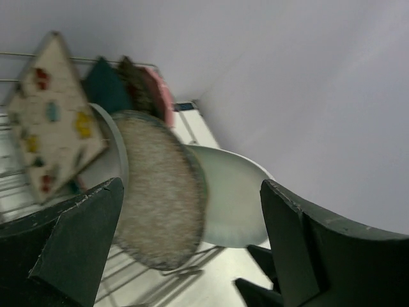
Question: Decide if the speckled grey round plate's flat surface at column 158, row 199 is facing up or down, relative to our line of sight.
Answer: down

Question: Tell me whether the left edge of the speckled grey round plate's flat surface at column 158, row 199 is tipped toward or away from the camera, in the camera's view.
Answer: away

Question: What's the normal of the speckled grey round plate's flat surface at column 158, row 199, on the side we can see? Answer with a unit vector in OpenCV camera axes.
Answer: x=-0.53, y=0.20, z=-0.82

